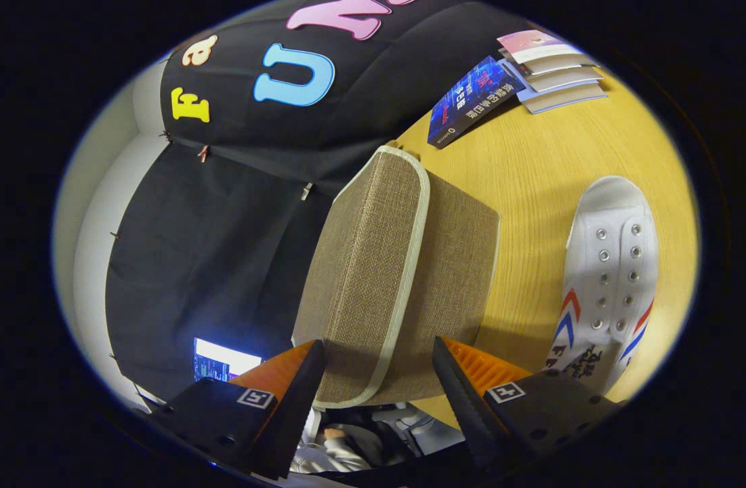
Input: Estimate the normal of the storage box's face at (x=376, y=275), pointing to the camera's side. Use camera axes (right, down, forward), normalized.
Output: (0.47, -0.08, -0.88)
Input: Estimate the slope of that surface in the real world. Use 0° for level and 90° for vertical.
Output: 88°.
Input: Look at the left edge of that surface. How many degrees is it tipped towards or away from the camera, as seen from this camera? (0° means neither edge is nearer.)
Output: 29° towards the camera.
